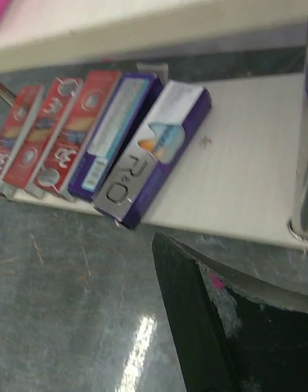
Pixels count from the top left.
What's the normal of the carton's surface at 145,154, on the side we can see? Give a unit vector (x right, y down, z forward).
[-0.28, -0.38, -0.88]

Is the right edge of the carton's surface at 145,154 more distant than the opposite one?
no

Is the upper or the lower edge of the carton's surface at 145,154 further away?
the upper edge

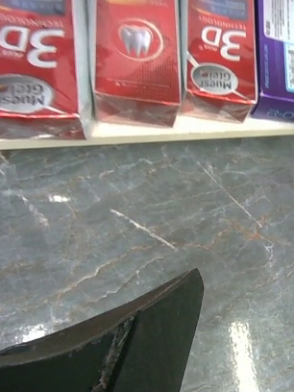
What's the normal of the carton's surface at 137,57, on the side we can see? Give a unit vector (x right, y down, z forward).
[0.06, -0.28, -0.96]

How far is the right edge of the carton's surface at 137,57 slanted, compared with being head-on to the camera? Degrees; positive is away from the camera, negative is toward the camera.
6

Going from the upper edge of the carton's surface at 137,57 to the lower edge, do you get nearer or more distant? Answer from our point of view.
nearer

